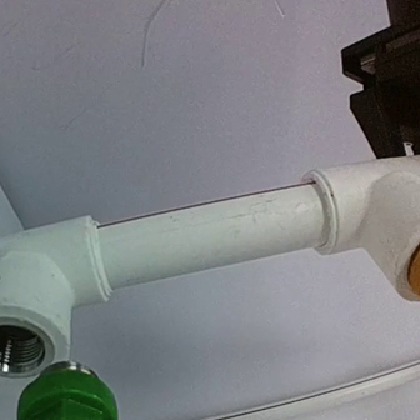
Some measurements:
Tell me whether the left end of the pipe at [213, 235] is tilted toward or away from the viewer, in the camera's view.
toward
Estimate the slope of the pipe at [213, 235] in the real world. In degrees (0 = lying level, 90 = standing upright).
87°
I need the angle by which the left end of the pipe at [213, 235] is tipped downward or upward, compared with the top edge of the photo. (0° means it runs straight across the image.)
down by 13°
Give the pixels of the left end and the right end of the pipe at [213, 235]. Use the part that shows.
[103, 262] and [323, 210]
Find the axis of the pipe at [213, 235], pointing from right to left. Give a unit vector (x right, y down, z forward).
[-0.96, 0.23, -0.17]
